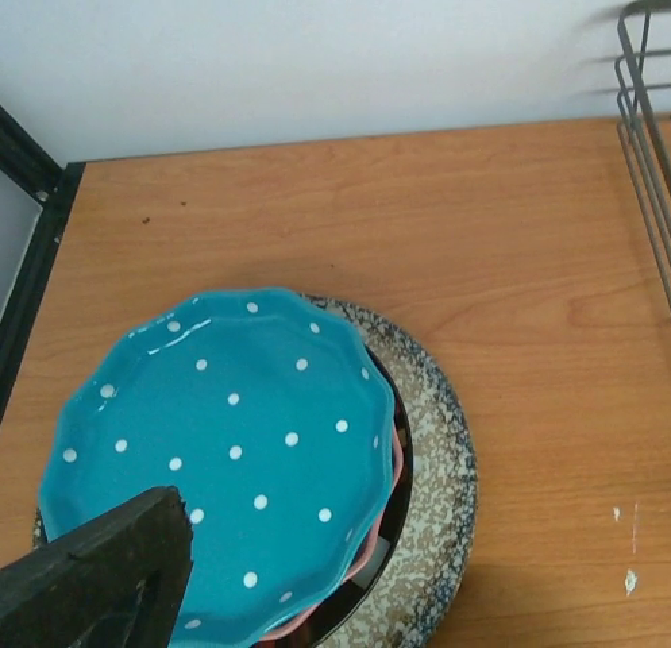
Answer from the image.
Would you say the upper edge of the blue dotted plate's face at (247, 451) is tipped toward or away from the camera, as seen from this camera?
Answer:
Away
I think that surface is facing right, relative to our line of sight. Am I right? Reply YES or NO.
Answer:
NO
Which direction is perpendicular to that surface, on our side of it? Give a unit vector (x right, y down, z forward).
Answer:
x=-0.24, y=-0.42, z=-0.88
